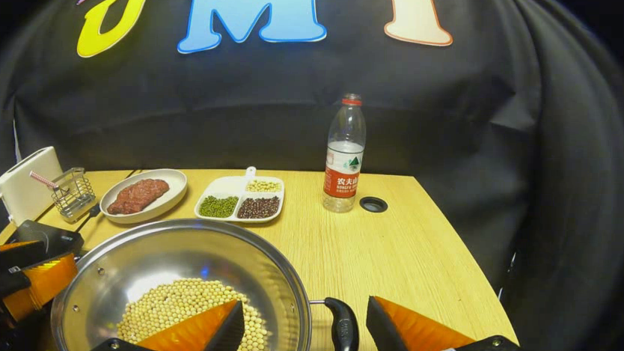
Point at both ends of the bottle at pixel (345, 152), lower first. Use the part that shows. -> (335, 212) and (352, 93)
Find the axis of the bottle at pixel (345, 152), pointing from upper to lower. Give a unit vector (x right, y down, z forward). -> x=-0.09, y=0.95, z=0.29
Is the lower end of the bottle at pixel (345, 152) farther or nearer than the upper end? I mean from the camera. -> Farther
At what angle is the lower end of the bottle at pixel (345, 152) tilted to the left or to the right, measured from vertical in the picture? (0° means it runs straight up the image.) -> To the left by 8 degrees
